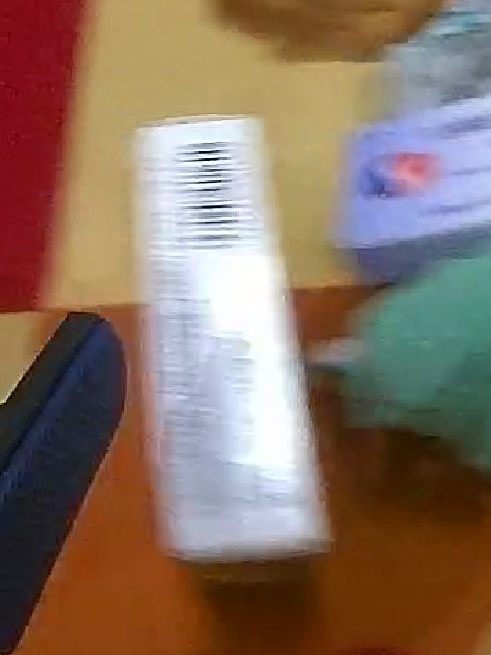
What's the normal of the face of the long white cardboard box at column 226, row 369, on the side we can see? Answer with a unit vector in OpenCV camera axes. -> (-0.02, -0.43, -0.90)
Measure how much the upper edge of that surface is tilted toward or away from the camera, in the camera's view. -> 23 degrees away
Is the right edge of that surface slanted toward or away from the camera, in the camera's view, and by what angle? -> 3 degrees toward
